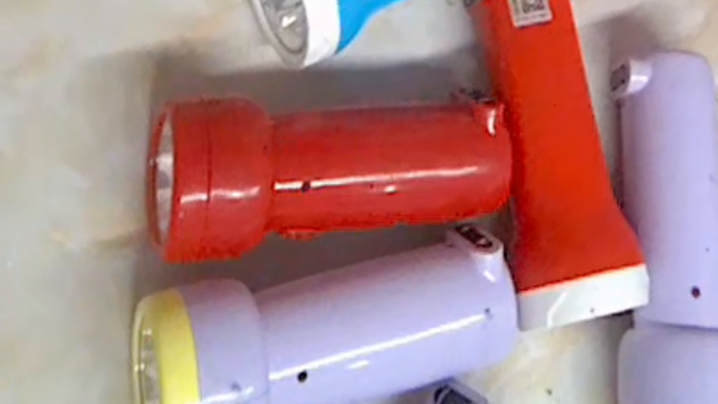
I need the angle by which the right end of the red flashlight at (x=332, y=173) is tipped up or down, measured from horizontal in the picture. 4 deg up
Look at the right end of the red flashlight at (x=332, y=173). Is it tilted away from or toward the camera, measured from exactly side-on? Away
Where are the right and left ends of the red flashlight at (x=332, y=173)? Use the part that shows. (x=510, y=160) and (x=148, y=186)
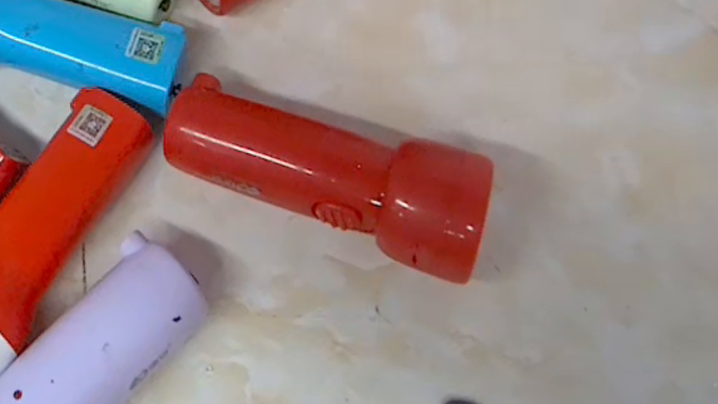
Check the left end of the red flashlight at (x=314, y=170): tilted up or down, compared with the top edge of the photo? Up
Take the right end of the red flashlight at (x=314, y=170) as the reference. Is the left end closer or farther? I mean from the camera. Farther
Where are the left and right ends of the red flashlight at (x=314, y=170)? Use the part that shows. (x=166, y=119) and (x=484, y=229)
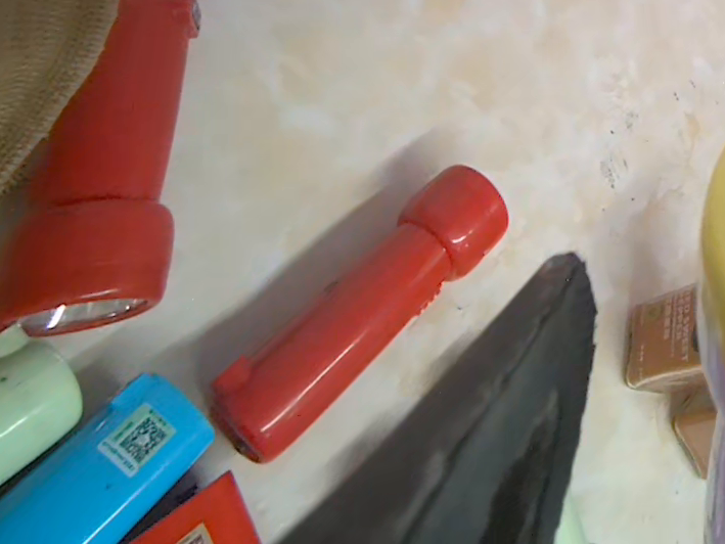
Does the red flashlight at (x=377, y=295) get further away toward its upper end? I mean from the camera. Yes
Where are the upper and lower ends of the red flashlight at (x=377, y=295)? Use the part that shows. (x=487, y=178) and (x=235, y=447)
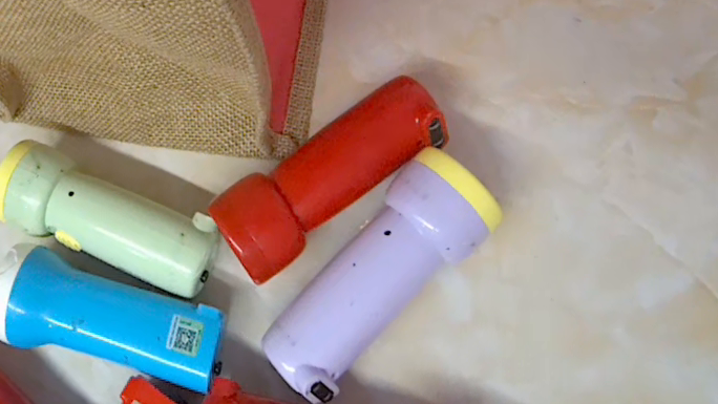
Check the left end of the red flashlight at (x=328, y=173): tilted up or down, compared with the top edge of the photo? Down
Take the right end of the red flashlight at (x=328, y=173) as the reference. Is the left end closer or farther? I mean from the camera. Closer
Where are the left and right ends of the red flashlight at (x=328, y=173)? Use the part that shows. (x=229, y=247) and (x=431, y=96)
